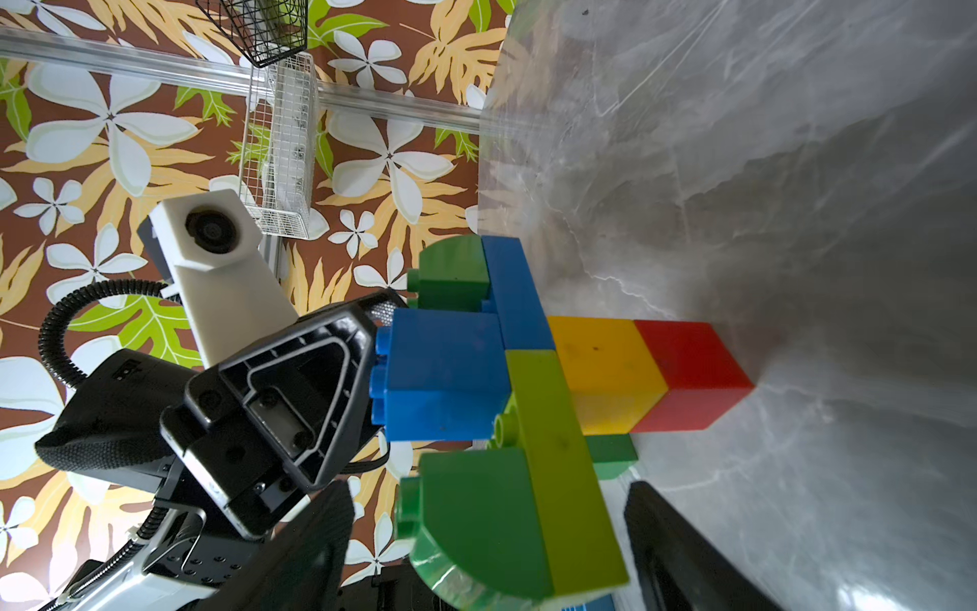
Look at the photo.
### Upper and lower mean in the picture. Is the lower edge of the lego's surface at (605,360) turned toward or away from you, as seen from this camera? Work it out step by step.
Normal (right, down, forward): x=0.18, y=-0.68, z=-0.71
Result: toward me

